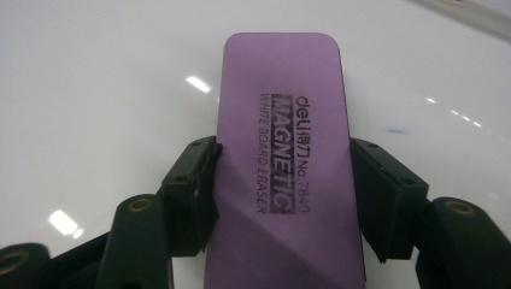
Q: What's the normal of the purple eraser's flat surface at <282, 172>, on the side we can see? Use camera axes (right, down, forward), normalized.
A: [-0.04, -0.29, -0.96]
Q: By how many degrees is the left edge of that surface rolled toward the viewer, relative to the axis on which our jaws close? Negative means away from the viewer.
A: -3
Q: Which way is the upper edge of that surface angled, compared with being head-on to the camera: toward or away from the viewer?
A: away
